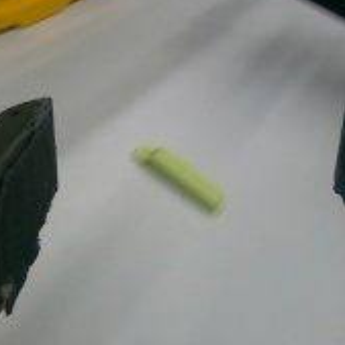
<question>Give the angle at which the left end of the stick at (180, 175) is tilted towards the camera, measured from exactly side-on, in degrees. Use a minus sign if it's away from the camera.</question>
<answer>-6</answer>
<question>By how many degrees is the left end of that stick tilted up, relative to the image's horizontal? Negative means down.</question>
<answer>35</answer>
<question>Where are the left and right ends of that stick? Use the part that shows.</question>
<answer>(138, 145) and (224, 205)</answer>
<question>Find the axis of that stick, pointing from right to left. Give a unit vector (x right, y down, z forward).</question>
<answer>x=-0.82, y=-0.56, z=0.12</answer>
